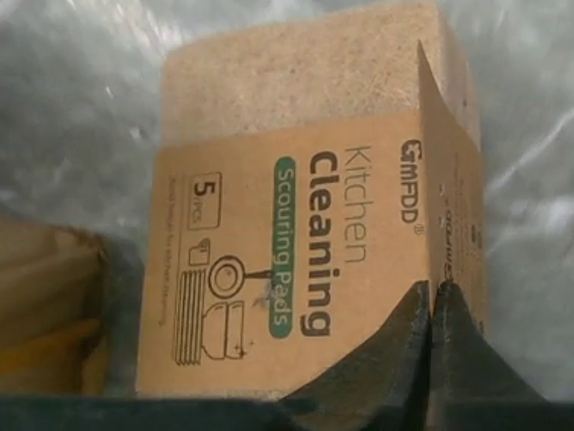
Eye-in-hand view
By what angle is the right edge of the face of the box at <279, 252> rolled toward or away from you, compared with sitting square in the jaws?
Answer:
16° toward.
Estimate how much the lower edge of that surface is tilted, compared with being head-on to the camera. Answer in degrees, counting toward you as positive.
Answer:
8
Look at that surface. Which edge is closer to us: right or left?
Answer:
Right.
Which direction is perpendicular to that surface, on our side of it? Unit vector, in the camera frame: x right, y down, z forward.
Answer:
(-0.53, -0.17, -0.83)
